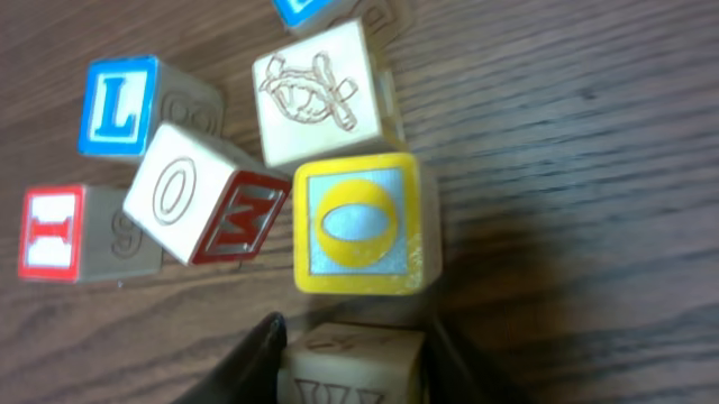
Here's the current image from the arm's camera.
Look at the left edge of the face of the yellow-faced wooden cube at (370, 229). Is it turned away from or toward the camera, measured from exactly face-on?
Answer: away
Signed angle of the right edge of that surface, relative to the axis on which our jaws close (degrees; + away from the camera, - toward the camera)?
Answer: -19
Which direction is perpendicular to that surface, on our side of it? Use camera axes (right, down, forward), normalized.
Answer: [-0.33, -0.10, -0.94]
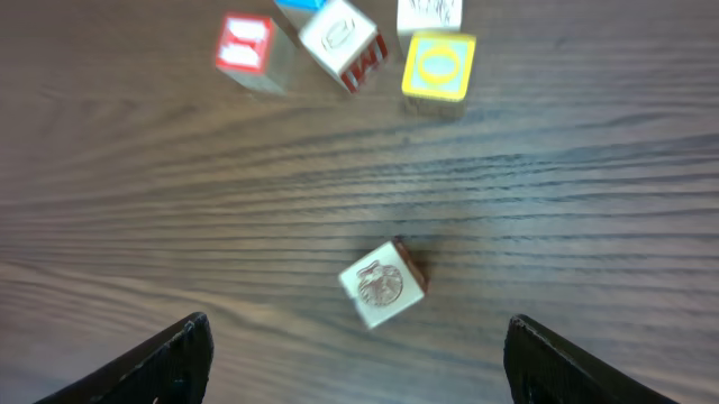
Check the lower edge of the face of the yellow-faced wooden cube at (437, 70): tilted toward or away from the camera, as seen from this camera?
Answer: toward
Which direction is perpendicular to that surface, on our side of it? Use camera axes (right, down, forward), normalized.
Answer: [-0.23, -0.08, -0.97]
